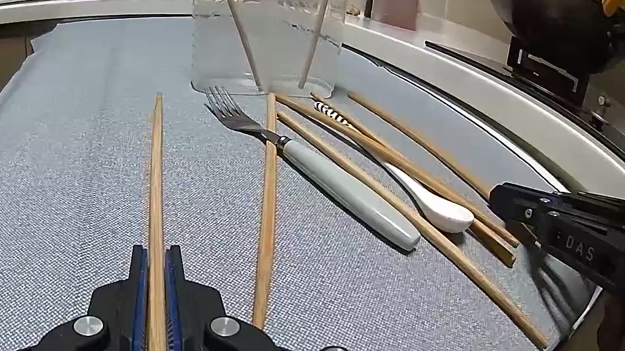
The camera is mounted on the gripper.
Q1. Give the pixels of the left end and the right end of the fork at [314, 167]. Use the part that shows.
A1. [204, 97] and [417, 242]

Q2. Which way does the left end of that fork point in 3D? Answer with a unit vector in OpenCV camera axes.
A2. (-0.66, -0.45, 0.60)

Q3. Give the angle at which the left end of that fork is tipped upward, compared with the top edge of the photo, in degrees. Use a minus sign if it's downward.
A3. 34

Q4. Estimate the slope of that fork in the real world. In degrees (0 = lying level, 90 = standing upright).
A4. 2 deg

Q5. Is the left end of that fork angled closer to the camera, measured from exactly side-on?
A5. No

